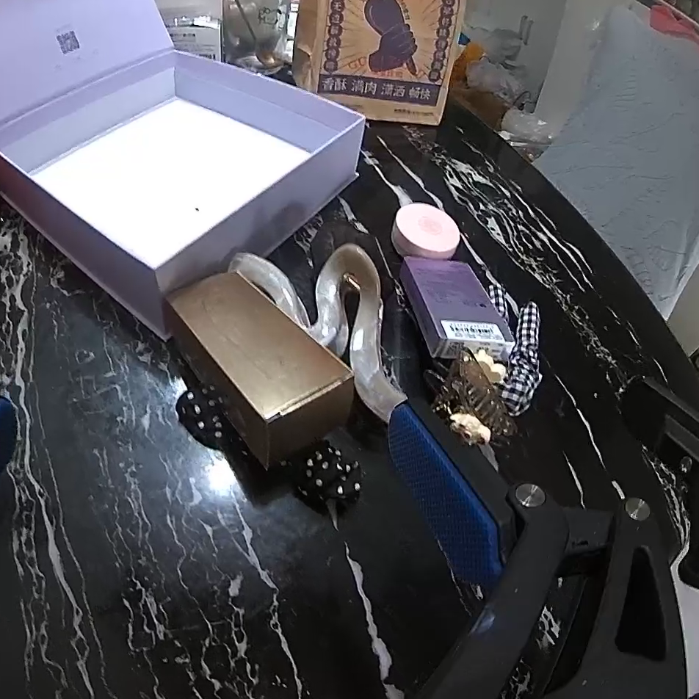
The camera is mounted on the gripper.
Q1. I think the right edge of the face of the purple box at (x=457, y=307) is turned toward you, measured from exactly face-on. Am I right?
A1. No

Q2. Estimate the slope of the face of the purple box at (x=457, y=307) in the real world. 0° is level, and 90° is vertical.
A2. 19°

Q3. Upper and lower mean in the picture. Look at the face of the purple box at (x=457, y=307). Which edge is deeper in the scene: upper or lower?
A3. The upper edge

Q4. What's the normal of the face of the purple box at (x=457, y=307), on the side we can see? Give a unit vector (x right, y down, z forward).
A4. [0.18, -0.77, -0.60]

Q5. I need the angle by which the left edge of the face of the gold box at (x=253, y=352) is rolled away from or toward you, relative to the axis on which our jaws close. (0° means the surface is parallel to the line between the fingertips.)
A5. Away from me by 8°

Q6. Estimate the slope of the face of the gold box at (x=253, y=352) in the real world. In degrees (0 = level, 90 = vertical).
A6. 15°

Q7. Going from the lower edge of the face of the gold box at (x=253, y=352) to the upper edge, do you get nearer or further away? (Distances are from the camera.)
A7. Further away

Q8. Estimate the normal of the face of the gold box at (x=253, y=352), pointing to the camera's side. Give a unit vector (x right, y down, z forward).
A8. [0.09, -0.72, -0.69]

